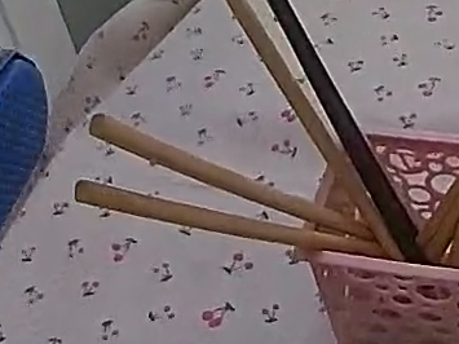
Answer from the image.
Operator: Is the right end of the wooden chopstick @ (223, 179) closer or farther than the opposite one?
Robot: Farther
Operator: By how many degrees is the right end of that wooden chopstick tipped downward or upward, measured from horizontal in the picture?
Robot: 22° down
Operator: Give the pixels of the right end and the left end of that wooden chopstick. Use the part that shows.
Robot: (361, 229) and (89, 121)
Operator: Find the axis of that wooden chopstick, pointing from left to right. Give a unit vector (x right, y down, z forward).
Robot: x=0.64, y=0.26, z=0.72
